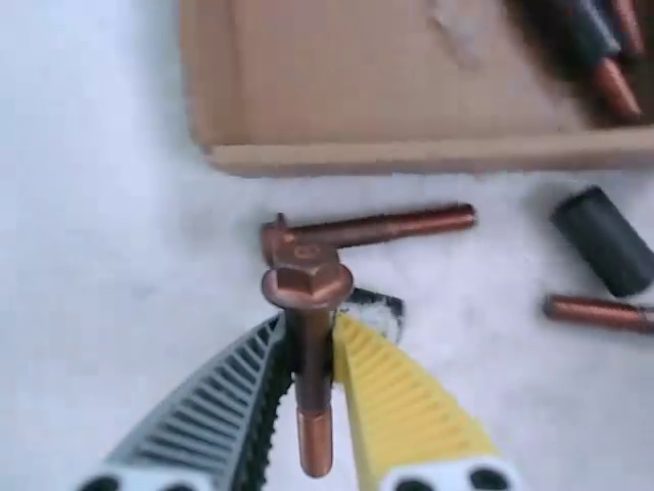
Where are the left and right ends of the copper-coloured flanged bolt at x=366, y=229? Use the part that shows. x=261, y=239 and x=477, y=219
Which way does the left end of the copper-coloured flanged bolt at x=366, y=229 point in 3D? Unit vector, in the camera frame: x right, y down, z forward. [-1.00, 0.09, -0.01]
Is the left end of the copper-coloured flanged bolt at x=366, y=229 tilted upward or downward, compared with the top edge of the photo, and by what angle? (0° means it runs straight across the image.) down by 5°
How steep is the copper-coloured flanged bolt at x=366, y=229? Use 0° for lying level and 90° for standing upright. 2°
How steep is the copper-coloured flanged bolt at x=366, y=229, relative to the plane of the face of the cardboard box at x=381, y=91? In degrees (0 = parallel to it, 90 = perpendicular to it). 2°
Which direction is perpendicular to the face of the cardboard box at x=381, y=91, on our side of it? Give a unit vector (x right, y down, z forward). [-0.04, -0.05, -1.00]
